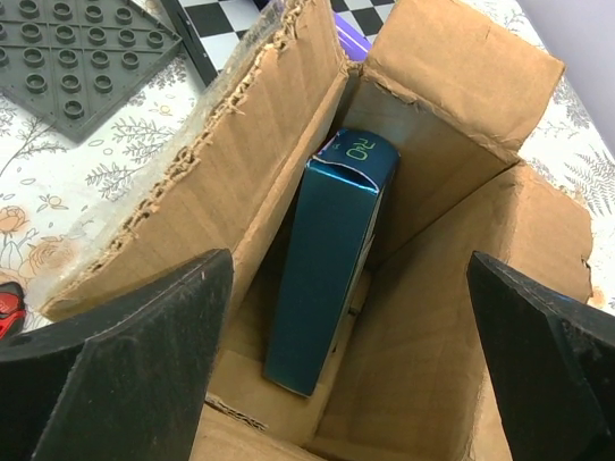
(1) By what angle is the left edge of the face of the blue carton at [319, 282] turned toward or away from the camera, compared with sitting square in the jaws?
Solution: 13 degrees away from the camera
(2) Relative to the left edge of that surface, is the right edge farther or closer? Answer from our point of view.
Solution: Closer
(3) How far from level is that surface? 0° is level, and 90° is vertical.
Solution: 65 degrees
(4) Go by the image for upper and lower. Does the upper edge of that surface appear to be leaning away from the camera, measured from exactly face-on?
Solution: No
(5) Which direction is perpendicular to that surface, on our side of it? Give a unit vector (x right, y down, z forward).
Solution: x=-0.31, y=0.57, z=-0.76
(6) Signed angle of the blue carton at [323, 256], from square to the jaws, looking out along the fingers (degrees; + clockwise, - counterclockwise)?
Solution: 14
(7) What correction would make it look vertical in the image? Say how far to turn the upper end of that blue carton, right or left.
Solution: Turn it 15 degrees left
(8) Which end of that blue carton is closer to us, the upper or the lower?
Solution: The upper end
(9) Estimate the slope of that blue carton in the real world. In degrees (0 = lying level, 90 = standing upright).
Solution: 55 degrees
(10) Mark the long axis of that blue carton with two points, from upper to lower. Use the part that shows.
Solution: [357, 129] and [287, 391]
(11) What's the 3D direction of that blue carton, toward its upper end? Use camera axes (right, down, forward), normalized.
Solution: x=0.17, y=-0.76, z=-0.62
